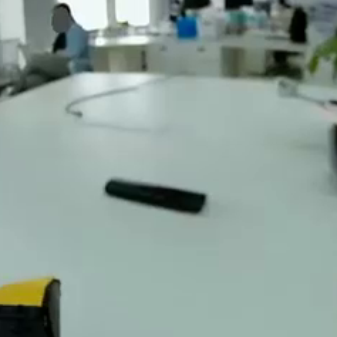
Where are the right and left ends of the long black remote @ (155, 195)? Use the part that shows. (205, 203) and (105, 185)
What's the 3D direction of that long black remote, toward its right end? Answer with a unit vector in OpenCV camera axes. [0.93, 0.13, -0.34]
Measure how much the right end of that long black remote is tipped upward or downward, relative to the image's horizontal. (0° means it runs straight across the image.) Down by 10°
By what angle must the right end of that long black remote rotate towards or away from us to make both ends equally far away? Turn it away from us by 22°
